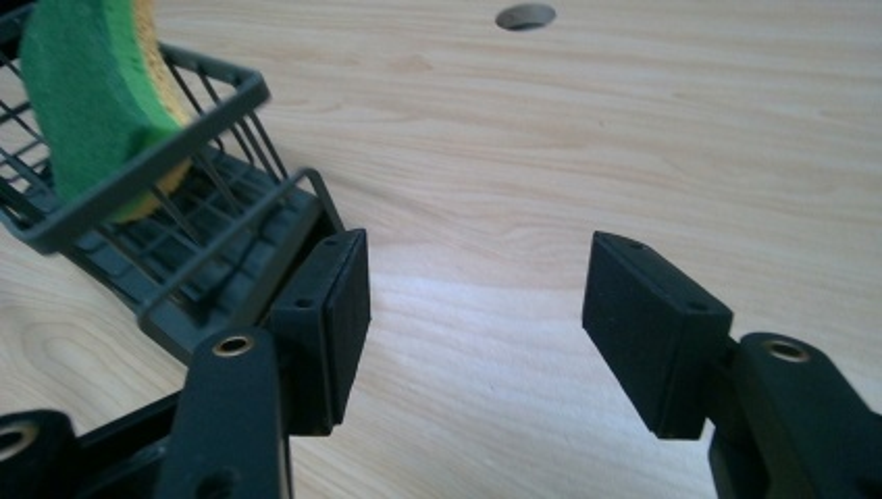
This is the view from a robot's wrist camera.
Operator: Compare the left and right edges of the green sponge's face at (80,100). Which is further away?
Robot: left
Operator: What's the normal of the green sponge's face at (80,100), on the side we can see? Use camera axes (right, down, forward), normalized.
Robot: [-0.41, -0.02, -0.91]
